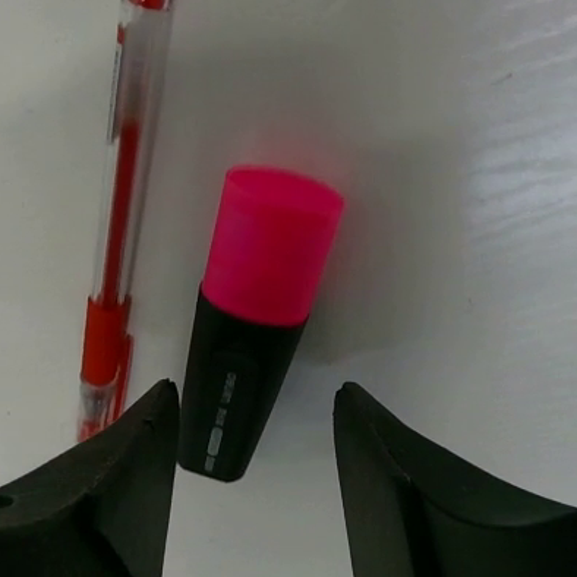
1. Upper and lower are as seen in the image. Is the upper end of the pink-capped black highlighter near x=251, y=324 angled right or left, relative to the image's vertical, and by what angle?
Right by 15 degrees.
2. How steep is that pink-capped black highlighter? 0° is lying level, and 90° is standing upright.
2 degrees.
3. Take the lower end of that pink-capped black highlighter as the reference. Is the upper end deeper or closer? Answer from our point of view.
Closer.
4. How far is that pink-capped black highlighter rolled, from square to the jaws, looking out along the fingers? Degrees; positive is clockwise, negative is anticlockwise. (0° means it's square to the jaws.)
13
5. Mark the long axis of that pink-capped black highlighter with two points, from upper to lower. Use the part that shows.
x=290, y=172 and x=211, y=477
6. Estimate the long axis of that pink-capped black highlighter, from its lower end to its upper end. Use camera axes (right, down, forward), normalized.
(0.24, -0.80, -0.55)
